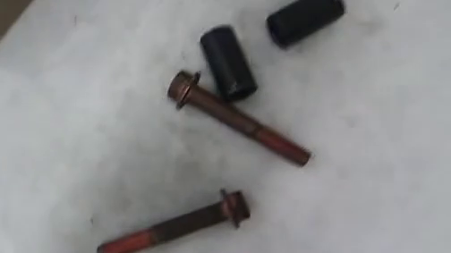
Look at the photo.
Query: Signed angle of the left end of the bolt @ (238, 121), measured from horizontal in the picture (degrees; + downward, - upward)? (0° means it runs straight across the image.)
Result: -30
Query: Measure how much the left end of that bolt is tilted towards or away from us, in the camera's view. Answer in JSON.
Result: {"direction": "away", "degrees": 2}
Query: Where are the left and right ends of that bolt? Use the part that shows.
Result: (171, 82) and (308, 161)
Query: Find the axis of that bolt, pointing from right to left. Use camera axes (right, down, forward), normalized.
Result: [-0.86, -0.51, 0.06]
